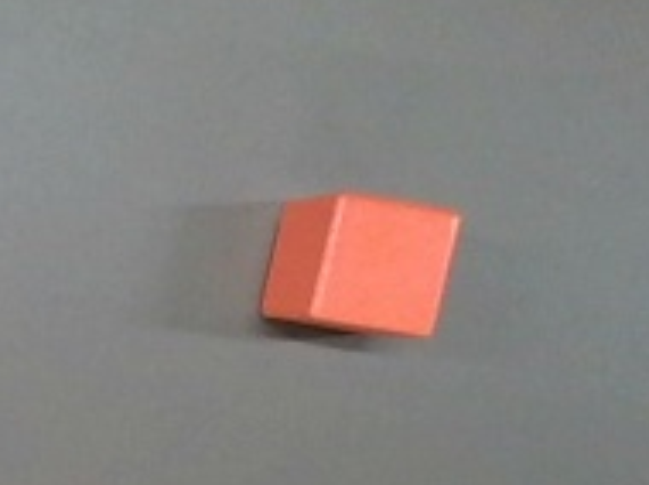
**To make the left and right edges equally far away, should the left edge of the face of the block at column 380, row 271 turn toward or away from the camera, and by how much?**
turn it 28 degrees away from the camera

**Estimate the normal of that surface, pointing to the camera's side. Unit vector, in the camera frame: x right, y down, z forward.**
[0.44, -0.03, -0.90]

